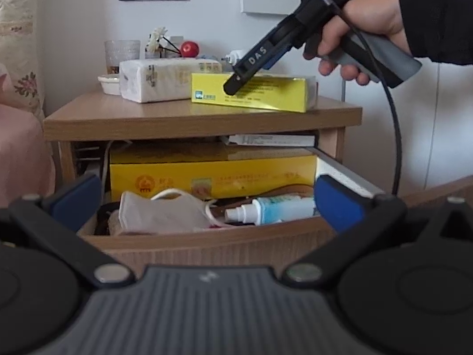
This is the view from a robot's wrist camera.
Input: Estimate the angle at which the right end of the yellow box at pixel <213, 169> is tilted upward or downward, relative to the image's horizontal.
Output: Down by 1 degree.
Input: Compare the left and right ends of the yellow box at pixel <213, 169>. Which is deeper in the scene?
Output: Right.
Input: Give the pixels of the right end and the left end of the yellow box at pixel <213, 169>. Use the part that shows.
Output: <316, 169> and <109, 165>
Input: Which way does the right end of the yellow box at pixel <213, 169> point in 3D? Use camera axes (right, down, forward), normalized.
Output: [0.96, 0.01, 0.28]
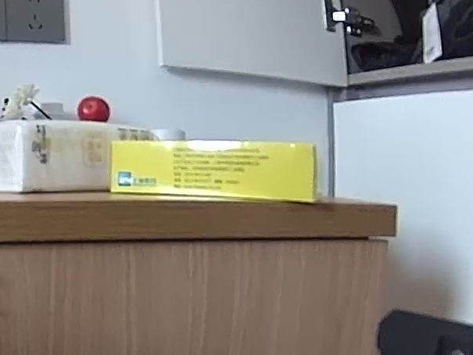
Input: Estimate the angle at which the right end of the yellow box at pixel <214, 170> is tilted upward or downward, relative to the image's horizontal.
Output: Down by 2 degrees.
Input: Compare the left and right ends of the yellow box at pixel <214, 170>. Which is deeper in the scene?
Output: Left.
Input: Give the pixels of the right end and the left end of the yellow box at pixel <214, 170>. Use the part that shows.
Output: <317, 174> and <109, 167>
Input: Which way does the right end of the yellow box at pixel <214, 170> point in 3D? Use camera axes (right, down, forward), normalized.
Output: [0.97, 0.02, -0.26]
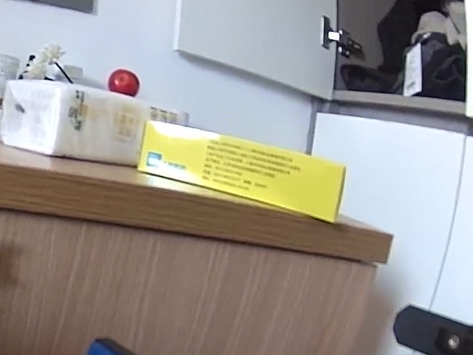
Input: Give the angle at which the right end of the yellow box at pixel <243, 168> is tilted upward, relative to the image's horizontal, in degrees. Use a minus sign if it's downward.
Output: -15
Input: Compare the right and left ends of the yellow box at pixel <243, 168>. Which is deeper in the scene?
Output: Left.
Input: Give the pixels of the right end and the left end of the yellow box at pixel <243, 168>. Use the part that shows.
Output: <341, 197> and <142, 143>
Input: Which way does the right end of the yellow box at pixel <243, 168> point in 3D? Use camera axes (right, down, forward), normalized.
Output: [0.96, 0.24, -0.16]
